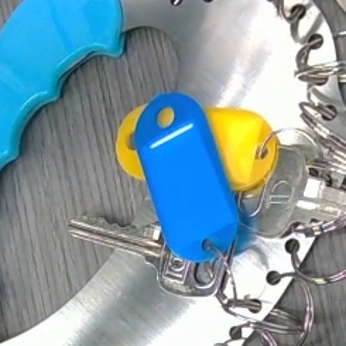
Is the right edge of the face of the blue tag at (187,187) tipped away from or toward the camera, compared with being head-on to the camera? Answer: toward
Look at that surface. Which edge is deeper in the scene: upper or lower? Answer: upper
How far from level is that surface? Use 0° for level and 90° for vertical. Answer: 4 degrees
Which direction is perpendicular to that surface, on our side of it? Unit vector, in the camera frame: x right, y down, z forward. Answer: [-0.47, -0.20, -0.86]
